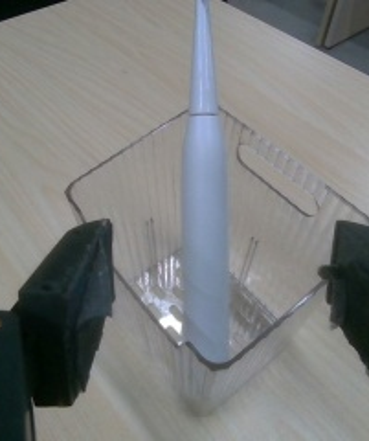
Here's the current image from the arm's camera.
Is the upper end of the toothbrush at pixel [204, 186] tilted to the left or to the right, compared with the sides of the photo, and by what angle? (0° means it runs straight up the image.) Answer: left by 1 degree
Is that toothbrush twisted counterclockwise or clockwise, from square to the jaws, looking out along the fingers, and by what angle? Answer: CCW by 1 degree
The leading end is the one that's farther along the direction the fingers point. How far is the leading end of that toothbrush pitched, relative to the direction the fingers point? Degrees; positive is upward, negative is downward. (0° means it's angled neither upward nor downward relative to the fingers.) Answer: 72
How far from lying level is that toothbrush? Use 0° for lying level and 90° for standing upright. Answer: 37 degrees
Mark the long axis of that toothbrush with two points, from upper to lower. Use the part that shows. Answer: [201, 0] and [207, 361]
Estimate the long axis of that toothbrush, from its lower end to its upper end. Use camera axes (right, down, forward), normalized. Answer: x=-0.01, y=-1.00, z=0.00
